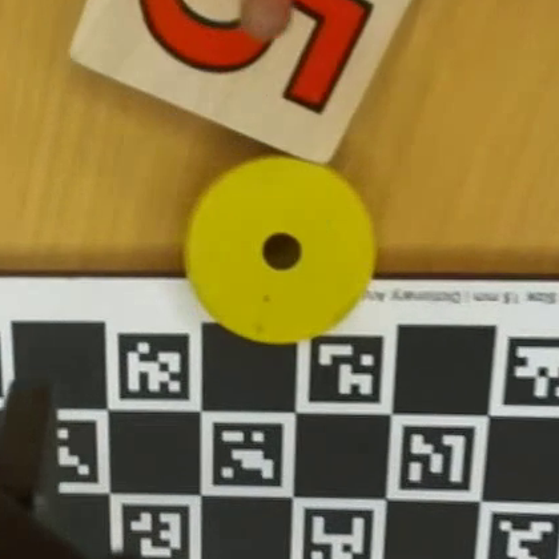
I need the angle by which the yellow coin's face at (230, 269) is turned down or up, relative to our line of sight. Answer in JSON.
{"direction": "down", "degrees": 3}
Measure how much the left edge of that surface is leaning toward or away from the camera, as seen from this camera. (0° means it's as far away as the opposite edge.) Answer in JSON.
{"direction": "toward", "degrees": 1}
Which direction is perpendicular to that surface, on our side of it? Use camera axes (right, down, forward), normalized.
(0.06, 0.07, -1.00)
